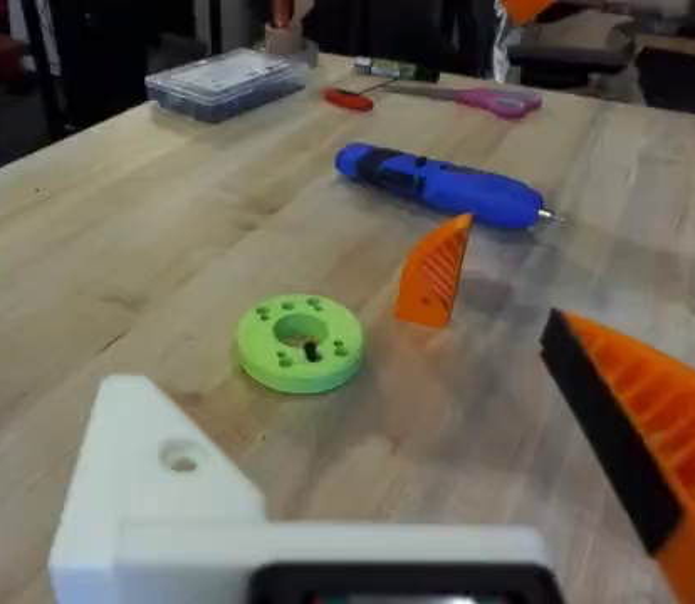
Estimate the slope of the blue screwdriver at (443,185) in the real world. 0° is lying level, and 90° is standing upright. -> 1 degree.
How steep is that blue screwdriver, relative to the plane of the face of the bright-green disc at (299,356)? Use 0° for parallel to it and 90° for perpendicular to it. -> 1 degree.
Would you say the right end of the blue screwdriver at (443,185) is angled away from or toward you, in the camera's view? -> Toward.
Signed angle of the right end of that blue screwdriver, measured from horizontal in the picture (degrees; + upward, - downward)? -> -16
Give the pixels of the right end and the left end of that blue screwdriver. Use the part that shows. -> (558,218) and (337,154)
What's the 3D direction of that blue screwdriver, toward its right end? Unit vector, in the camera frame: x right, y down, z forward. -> (0.83, 0.37, -0.42)
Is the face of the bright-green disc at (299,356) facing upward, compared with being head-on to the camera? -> Yes.
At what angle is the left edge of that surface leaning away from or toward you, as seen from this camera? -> Toward by 2 degrees.
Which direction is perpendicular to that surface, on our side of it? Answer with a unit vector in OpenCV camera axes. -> (0.07, -0.79, -0.61)
